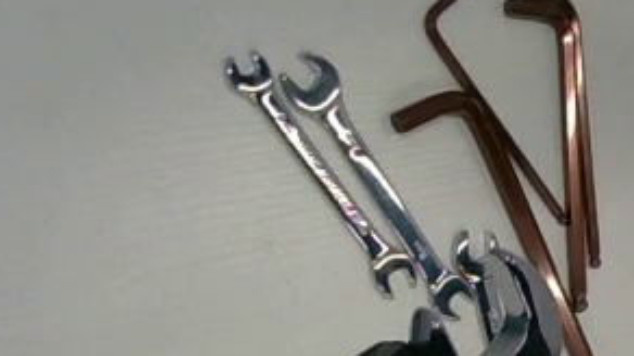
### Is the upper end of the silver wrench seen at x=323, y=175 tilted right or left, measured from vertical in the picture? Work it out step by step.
Ends: upper x=234, y=55; lower x=405, y=287
Result: left

